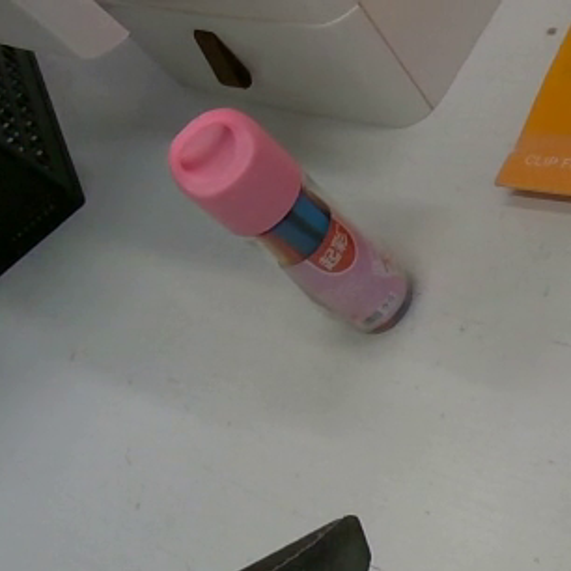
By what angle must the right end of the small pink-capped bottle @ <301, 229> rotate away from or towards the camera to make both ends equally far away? Turn it towards the camera by 36°
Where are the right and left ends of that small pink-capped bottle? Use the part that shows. <398, 320> and <188, 123>
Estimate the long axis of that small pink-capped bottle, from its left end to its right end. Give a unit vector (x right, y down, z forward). x=0.61, y=0.51, z=0.60
